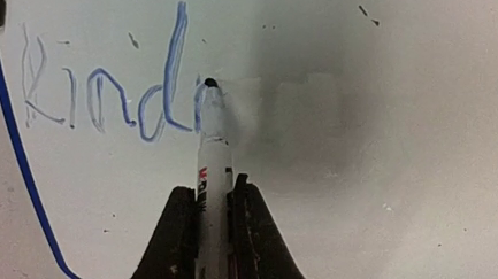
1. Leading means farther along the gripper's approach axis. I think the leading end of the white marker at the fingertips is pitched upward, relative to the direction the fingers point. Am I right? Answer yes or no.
No.
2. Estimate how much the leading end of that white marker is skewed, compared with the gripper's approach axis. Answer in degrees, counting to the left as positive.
-1
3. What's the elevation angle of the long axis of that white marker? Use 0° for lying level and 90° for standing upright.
34 degrees.
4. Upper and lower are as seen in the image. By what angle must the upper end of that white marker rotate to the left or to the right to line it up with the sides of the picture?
Turn it to the left by 1 degree.
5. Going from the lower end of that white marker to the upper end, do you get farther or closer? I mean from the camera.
Farther.
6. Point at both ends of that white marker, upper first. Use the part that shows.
(215, 78) and (212, 278)
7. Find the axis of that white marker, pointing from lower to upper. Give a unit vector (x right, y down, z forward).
[-0.07, -0.56, 0.82]
